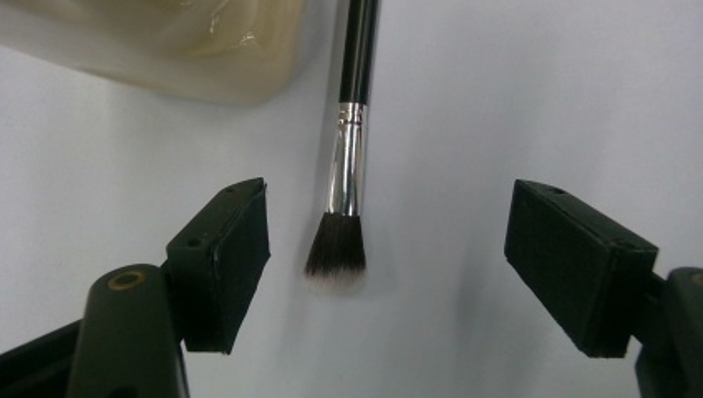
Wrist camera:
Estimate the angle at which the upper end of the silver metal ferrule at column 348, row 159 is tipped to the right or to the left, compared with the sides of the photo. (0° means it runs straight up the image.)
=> 4 degrees right
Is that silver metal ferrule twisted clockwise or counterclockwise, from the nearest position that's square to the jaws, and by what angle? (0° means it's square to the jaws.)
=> 5 degrees CW
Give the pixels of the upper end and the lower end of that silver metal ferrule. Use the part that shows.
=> column 353, row 103 and column 344, row 214
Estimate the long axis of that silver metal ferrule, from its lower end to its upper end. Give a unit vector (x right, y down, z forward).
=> [0.08, -0.99, -0.11]
